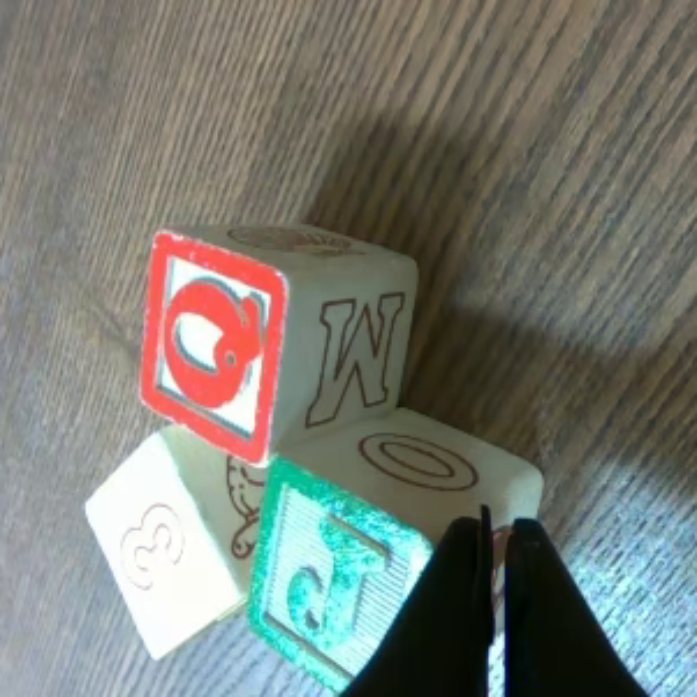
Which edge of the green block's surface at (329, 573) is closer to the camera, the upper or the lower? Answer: The upper edge.
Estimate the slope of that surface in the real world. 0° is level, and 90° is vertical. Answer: 4°.
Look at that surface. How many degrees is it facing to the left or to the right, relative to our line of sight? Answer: 41° to the left.
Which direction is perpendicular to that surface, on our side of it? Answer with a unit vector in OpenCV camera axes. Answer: (-0.61, 0.12, -0.78)
